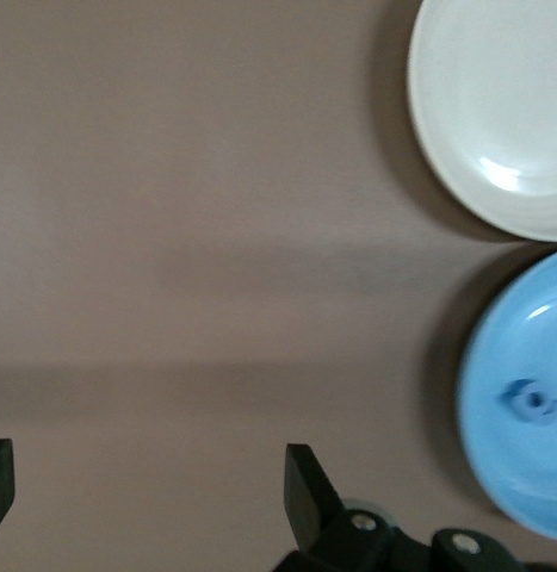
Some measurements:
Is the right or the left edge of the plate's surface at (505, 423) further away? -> the right edge
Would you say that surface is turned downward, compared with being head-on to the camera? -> yep
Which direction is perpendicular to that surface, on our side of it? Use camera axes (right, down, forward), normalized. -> [0.35, 0.09, -0.93]
